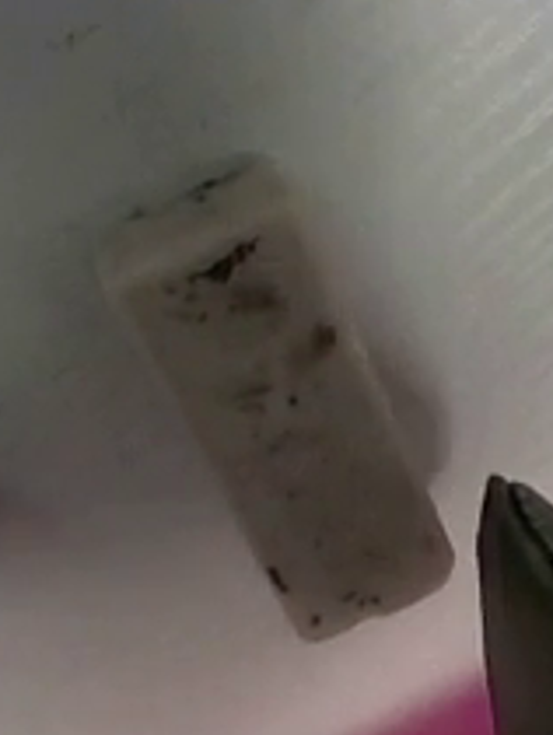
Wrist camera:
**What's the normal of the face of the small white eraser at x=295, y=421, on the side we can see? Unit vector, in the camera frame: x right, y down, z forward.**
[0.18, 0.53, -0.83]

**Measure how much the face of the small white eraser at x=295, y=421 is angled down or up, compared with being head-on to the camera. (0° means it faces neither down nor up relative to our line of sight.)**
35 deg down

